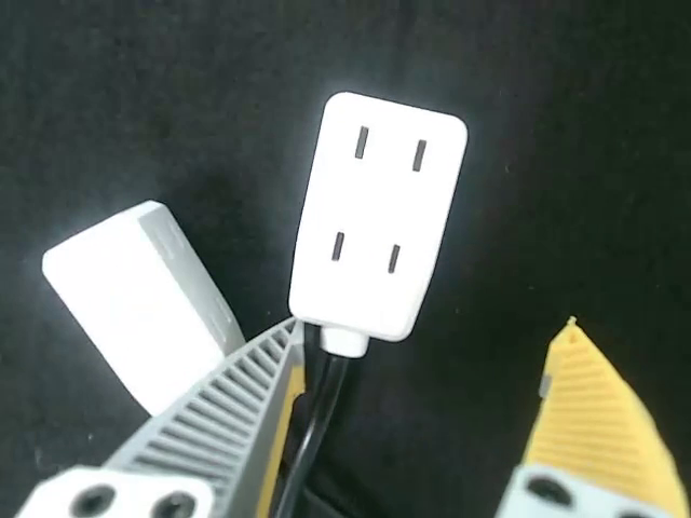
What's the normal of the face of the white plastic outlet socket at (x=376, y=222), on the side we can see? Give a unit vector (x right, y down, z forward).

(-0.02, 0.21, -0.98)

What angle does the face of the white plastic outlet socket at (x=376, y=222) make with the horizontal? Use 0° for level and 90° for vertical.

1 deg

